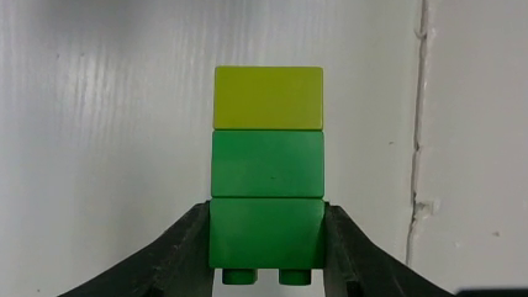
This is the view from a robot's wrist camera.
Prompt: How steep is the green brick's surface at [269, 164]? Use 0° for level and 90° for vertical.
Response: 18 degrees.

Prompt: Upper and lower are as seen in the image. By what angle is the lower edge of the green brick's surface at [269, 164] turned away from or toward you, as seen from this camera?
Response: Toward by 9 degrees.

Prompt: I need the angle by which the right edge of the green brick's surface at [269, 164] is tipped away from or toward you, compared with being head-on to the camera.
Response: Toward by 1 degree.

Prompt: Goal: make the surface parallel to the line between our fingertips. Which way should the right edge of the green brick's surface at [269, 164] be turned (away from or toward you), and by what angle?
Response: Turn it toward me by 2 degrees.

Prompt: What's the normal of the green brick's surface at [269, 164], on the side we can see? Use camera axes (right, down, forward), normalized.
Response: (-0.03, -0.19, -0.98)

